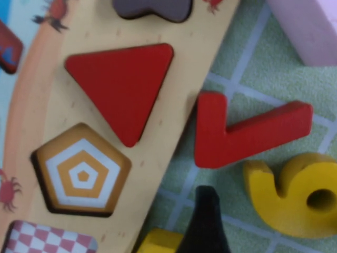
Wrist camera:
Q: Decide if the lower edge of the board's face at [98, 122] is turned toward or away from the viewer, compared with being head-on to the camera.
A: Away.
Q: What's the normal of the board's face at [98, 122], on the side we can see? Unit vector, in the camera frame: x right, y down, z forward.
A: [-0.06, 0.18, -0.98]
